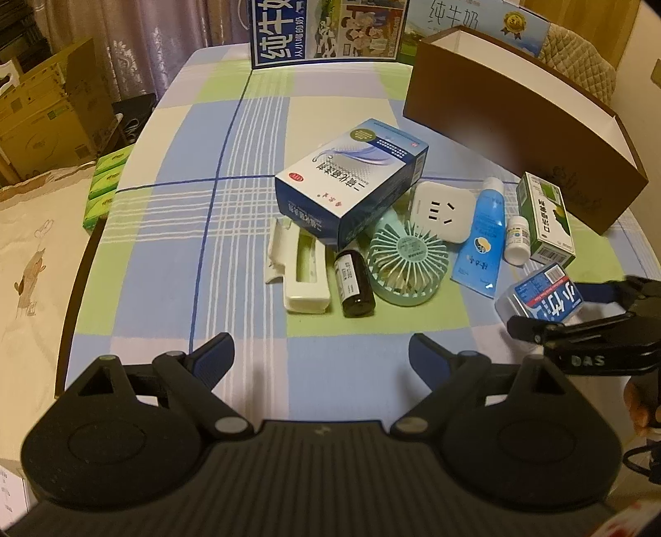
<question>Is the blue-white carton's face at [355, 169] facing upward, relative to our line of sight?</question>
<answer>Yes.</answer>
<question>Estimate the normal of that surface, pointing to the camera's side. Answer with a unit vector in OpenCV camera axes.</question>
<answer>x=0.00, y=-0.54, z=-0.84</answer>
